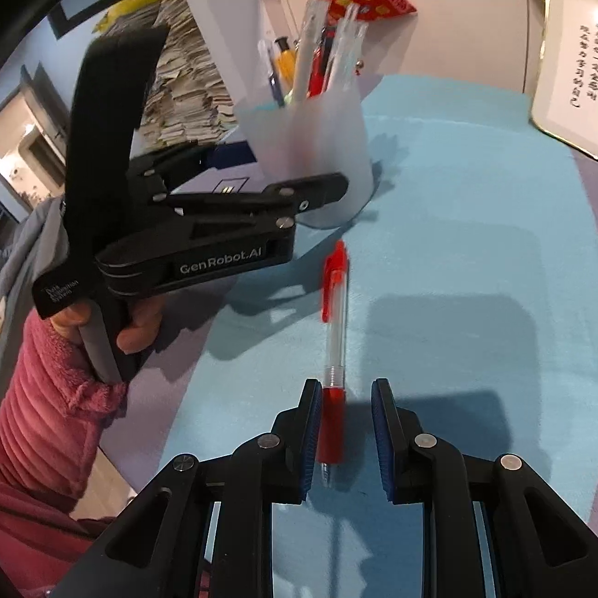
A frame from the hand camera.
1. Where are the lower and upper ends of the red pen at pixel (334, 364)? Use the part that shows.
(331, 486) and (338, 240)
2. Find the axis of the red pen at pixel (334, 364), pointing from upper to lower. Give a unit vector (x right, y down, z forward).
(-0.09, 0.87, -0.49)
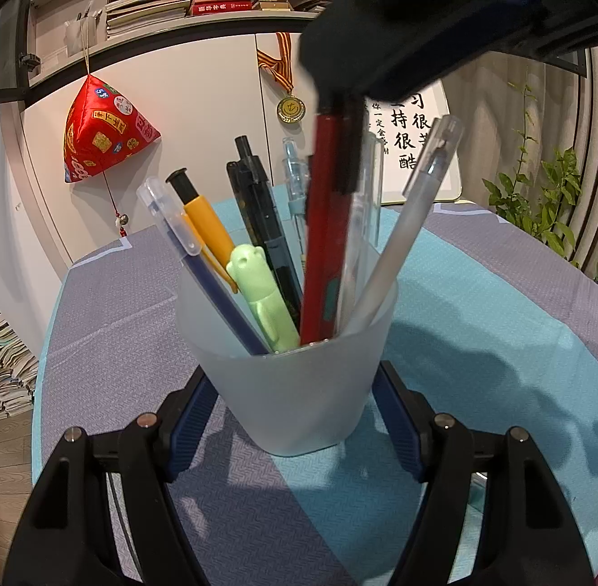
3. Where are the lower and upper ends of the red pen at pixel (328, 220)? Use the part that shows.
(312, 345) and (341, 96)
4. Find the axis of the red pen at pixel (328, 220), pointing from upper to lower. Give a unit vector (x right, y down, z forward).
(-0.07, 0.83, 0.55)
